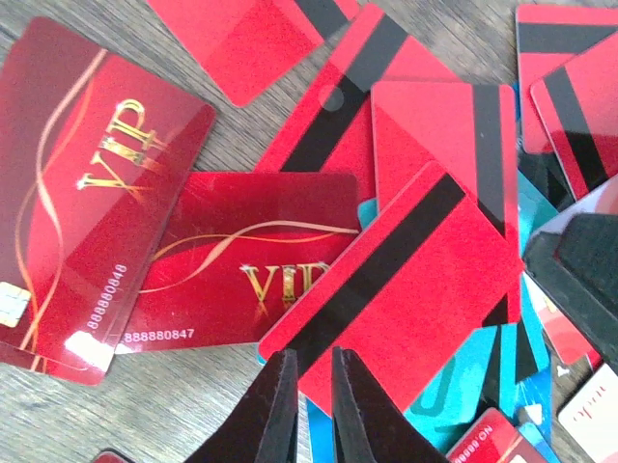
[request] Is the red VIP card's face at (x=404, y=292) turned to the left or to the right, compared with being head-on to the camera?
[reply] right
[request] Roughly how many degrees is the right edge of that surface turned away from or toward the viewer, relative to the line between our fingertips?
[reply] 13 deg away
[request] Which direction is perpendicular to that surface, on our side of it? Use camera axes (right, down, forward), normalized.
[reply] (0.21, 0.04, -0.98)
